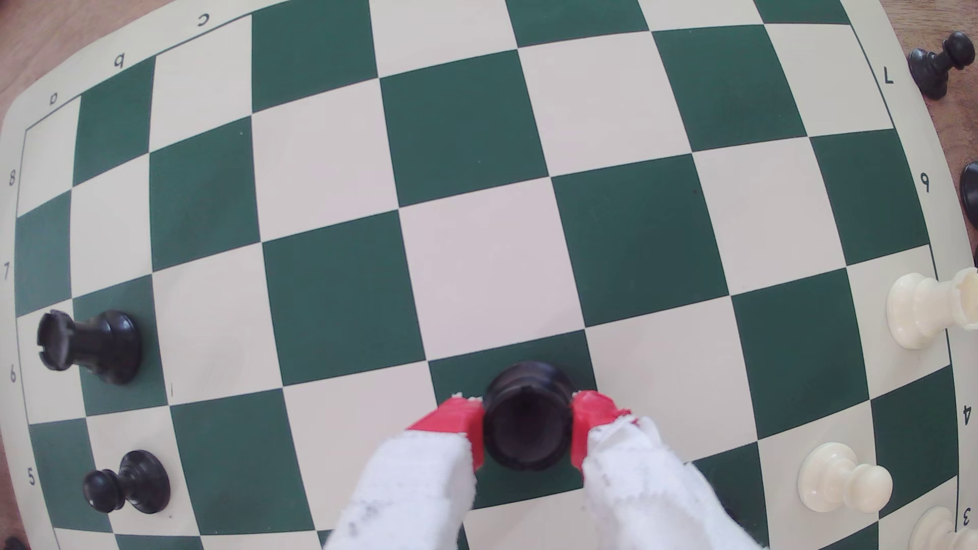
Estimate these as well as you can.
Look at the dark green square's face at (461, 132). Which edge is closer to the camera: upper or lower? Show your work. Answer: Normal (right, down, forward): x=-0.04, y=-0.15, z=-0.99
Result: lower
